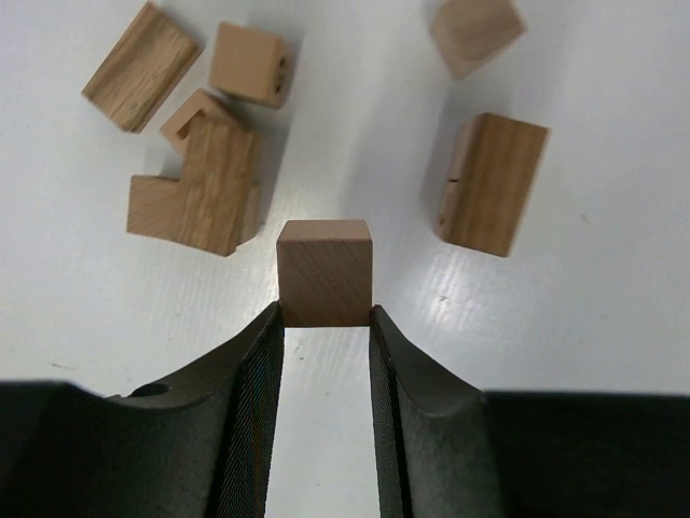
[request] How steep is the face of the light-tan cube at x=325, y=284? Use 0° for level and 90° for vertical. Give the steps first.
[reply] Normal (right, down, forward): [0.03, 0.18, -0.98]
Up: [-0.05, 0.19, -0.98]
Result: 5 degrees
